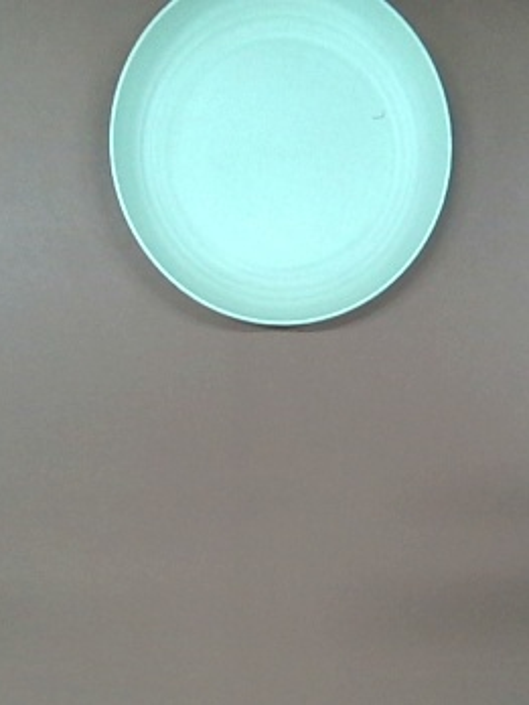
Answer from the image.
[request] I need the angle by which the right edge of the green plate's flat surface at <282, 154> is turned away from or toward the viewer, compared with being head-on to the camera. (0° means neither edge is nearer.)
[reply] 0 deg
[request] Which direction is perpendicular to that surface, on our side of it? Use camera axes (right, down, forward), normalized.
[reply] x=-0.02, y=0.04, z=-1.00
